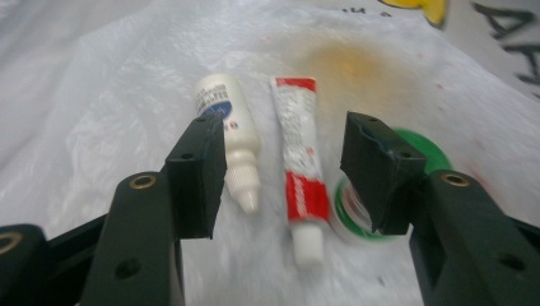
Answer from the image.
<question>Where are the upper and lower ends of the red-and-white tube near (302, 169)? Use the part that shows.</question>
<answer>(292, 76) and (312, 266)</answer>
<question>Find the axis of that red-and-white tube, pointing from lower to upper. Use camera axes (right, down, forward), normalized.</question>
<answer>x=-0.02, y=-0.81, z=0.58</answer>
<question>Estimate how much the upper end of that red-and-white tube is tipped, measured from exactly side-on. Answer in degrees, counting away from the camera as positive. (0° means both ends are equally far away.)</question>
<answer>36</answer>
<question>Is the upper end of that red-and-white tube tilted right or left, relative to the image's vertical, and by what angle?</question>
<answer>6 deg left.</answer>
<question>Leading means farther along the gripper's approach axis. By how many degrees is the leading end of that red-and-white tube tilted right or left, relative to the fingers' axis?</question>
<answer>2 deg left.</answer>
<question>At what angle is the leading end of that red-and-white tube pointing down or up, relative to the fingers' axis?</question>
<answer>37 deg up.</answer>
